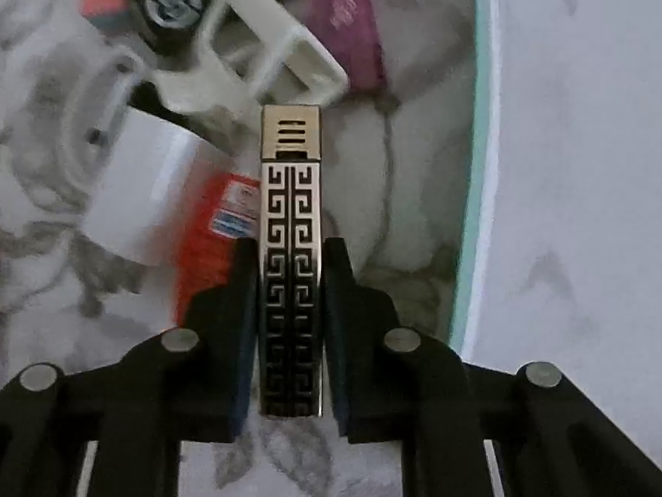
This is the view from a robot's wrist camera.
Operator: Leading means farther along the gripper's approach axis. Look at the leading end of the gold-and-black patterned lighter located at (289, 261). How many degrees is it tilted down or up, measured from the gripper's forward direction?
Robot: Up by 55 degrees.
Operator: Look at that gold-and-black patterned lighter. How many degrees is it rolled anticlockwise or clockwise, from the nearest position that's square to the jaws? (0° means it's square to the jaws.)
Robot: Anticlockwise by 1 degree.
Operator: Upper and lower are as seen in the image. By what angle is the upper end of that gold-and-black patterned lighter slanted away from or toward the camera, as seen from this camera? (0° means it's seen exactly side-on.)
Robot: Away from the camera by 5 degrees.
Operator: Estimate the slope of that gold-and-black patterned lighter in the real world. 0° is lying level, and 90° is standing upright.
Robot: 0 degrees.
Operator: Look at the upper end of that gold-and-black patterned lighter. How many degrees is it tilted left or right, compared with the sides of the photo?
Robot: Left by 1 degree.
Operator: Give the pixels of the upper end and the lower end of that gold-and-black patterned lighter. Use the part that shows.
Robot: (285, 104) and (292, 417)
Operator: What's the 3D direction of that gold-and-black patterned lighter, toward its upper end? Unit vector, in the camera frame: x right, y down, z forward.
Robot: x=-0.04, y=-0.99, z=0.10
